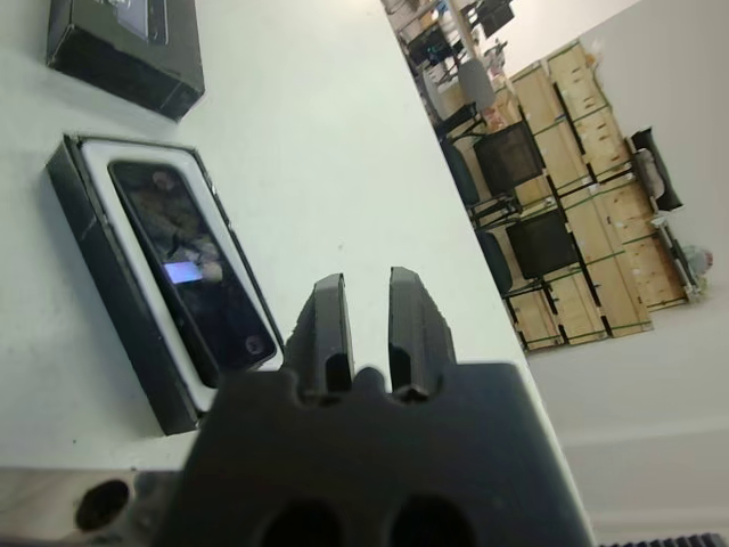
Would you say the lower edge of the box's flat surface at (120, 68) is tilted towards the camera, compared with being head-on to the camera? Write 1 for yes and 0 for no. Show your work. Normal (right, down, forward): x=0.28, y=0.90, z=-0.33
Result: 0
